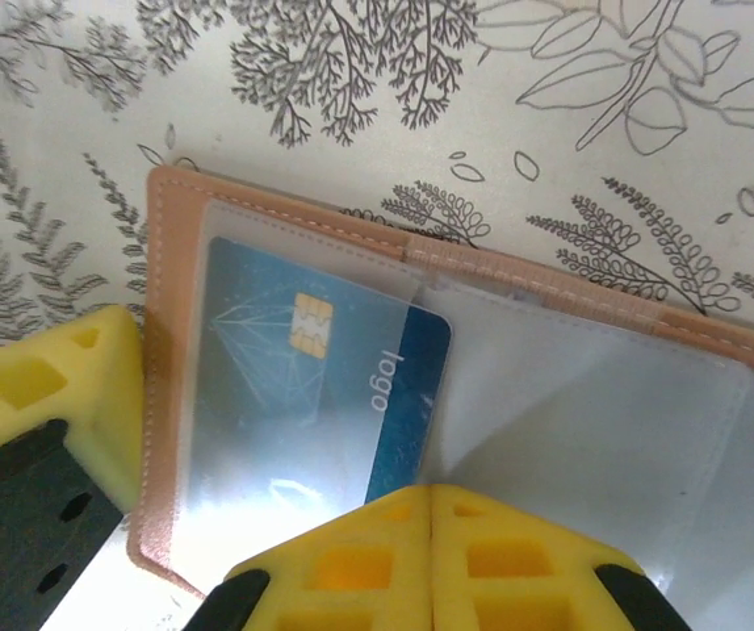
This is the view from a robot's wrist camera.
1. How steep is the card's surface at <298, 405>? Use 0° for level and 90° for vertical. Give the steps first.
Normal (right, down, forward): [-0.41, 0.22, -0.89]
Up: [-0.40, 0.21, -0.89]
Result: 1 deg
